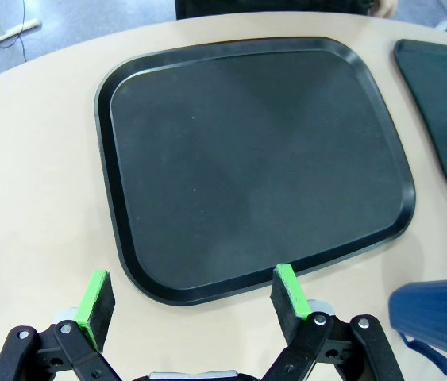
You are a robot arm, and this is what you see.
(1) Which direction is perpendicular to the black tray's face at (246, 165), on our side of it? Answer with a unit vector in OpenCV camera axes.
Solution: [0.14, -0.20, -0.97]
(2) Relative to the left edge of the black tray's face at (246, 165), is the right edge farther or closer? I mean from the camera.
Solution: farther
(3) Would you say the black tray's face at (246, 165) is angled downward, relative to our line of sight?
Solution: no
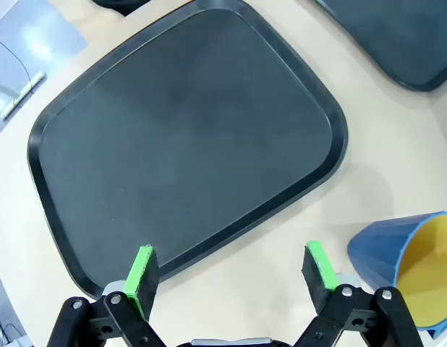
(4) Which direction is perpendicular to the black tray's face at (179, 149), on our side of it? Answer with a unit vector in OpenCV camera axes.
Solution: [-0.13, -0.14, -0.98]
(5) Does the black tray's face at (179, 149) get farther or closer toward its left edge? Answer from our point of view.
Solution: farther
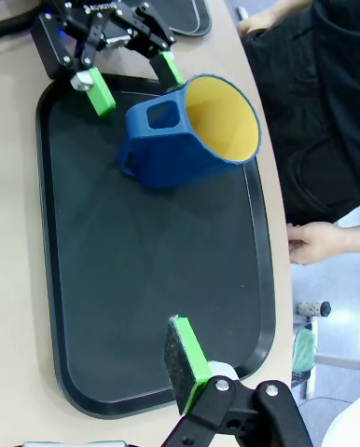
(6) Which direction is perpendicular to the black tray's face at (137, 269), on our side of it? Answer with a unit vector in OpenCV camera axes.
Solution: [0.53, -0.16, -0.83]
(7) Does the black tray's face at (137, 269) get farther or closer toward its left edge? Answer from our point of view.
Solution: closer
